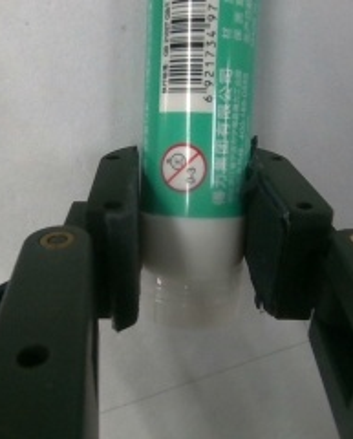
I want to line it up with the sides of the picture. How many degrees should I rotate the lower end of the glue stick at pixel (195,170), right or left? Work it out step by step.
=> Ends: lower (189,324); upper (201,0)
Result: turn it 2 deg right
